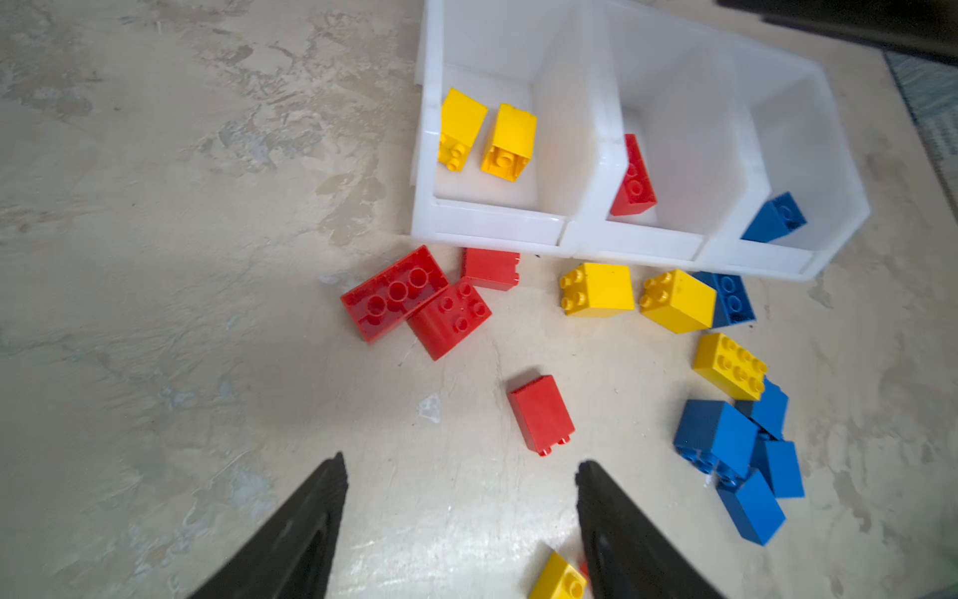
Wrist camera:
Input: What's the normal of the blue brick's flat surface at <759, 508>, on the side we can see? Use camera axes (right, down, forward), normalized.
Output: (0.25, -0.24, -0.94)
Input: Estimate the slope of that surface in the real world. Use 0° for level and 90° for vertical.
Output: 2 degrees
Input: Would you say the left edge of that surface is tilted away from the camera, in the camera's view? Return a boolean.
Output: false
